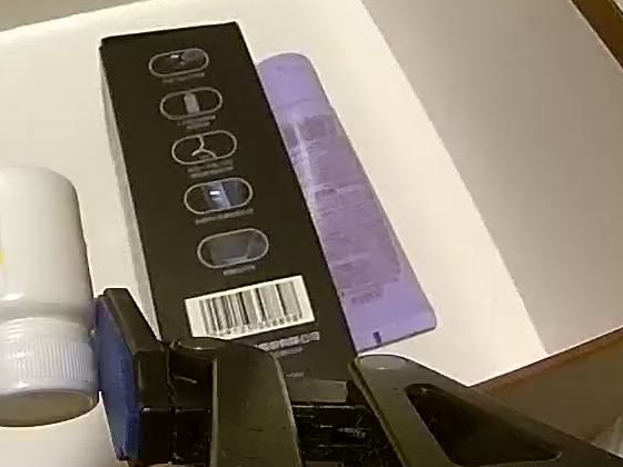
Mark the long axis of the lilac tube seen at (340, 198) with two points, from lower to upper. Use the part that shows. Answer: (396, 345) and (278, 52)
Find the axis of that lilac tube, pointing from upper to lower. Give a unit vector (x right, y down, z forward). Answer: x=0.35, y=0.90, z=-0.25
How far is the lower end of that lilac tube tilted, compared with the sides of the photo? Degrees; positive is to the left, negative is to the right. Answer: -22
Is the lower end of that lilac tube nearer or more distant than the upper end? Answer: nearer
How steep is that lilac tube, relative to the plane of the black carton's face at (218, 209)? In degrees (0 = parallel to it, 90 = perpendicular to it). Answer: 14°
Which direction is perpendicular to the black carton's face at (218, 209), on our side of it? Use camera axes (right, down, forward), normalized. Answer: x=0.08, y=-0.54, z=-0.84
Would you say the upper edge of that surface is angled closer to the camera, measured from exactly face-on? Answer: no
